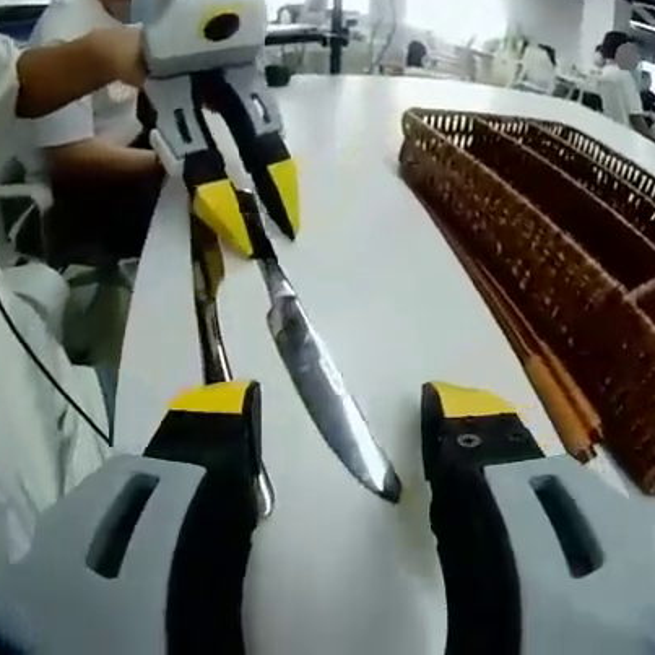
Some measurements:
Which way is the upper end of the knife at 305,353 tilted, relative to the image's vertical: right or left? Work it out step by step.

Ends: upper 239,190; lower 384,507
Result: Left

